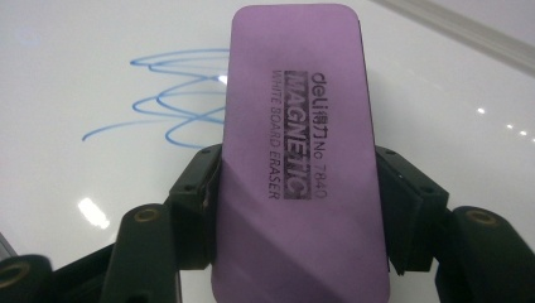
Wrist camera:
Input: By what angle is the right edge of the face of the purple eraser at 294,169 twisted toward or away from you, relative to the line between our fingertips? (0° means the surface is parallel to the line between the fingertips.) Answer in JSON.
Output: {"direction": "toward", "degrees": 4}
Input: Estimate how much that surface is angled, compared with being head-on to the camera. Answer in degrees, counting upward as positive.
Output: 12
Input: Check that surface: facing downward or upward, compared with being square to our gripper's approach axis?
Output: Up.
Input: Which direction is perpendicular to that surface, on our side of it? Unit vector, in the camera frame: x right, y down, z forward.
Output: [-0.06, -0.27, -0.96]
